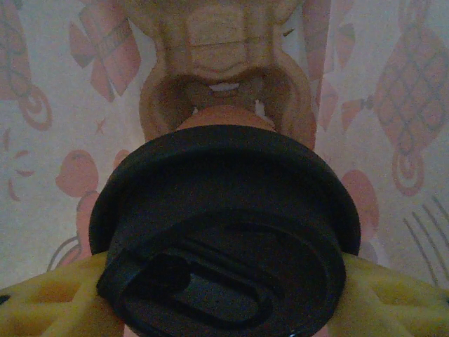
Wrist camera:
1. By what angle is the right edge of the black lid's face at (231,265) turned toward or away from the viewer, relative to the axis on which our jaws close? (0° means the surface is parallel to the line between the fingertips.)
3° away from the viewer
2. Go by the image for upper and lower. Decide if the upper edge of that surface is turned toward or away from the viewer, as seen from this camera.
toward the viewer
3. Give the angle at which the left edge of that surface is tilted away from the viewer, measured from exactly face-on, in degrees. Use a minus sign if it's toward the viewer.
-6
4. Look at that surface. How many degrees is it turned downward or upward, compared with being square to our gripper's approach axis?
1° downward
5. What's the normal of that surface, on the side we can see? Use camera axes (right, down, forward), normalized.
(0.05, 0.47, -0.88)
